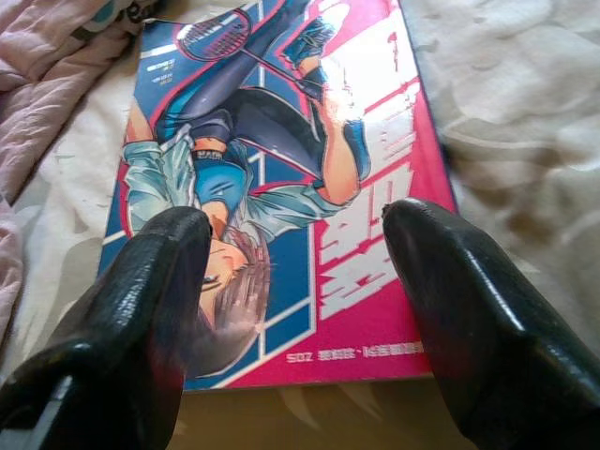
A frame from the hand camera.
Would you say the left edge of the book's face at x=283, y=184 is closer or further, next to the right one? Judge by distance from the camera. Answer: Further
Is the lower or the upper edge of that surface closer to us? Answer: The lower edge
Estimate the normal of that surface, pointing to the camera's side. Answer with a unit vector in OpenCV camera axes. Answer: [-0.31, -0.43, -0.85]
